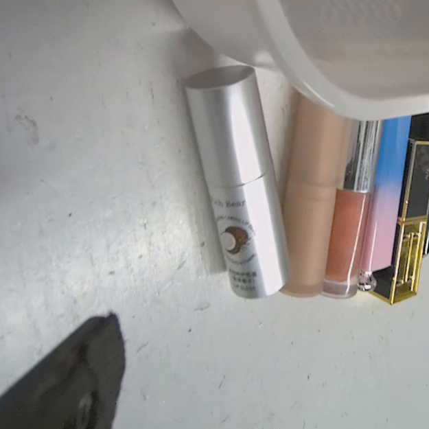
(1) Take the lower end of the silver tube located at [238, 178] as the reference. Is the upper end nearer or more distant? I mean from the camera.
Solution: nearer
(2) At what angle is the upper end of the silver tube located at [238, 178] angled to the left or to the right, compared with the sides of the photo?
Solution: left by 12°
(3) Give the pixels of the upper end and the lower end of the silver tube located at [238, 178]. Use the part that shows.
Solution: [216, 68] and [262, 297]
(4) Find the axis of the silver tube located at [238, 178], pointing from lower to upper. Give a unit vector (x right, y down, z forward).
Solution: [-0.23, -0.86, -0.46]
